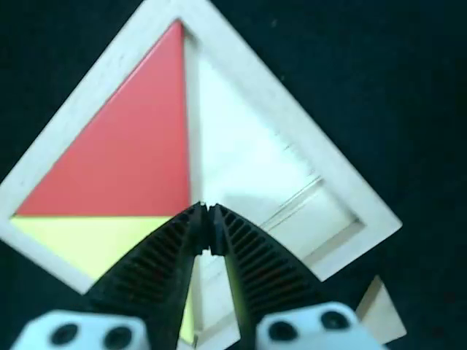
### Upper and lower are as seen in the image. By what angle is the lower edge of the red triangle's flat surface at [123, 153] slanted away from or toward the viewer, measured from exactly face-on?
23° away from the viewer

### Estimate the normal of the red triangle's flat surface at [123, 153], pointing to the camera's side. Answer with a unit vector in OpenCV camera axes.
x=0.01, y=0.43, z=-0.90

